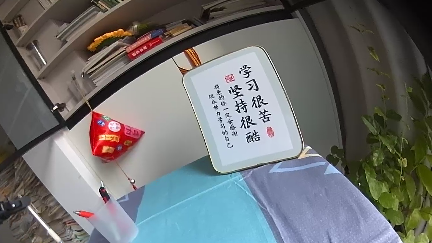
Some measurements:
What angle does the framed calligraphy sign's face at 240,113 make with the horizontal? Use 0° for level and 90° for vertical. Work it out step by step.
Normal (right, down, forward): x=-0.33, y=-0.09, z=-0.94
Up: x=-0.41, y=-0.88, z=-0.23
Result: 65°

